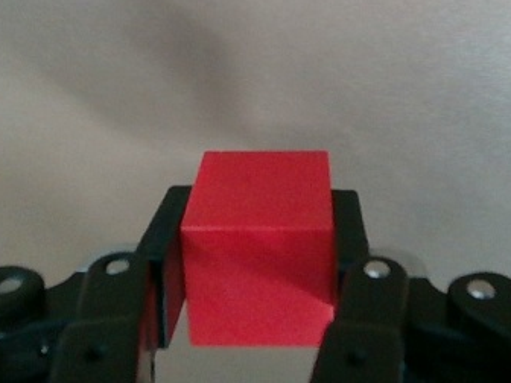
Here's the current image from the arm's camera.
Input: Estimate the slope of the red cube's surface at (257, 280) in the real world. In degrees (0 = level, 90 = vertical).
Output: 3 degrees
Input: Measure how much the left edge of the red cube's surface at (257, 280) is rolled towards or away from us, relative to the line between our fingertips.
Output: 0 degrees
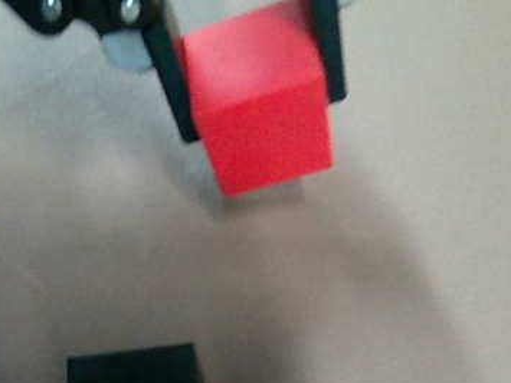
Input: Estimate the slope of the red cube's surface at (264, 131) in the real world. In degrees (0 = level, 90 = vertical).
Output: 85 degrees
